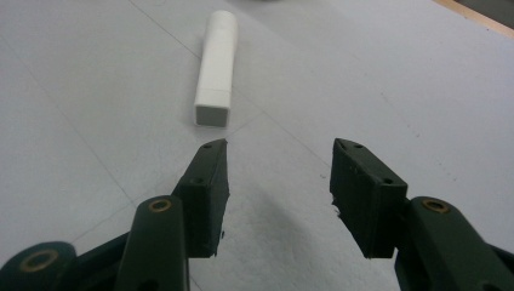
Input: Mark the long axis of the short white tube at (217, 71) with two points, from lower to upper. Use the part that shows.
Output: (210, 126) and (224, 10)
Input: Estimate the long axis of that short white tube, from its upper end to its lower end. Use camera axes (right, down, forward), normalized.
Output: x=0.00, y=0.85, z=-0.53
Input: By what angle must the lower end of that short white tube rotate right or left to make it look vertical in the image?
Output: turn it 7° right
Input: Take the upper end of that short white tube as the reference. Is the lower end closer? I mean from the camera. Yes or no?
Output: yes
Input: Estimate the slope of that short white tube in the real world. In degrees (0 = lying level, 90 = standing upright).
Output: 2°
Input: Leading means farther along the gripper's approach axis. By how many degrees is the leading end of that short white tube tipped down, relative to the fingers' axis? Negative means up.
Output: -40
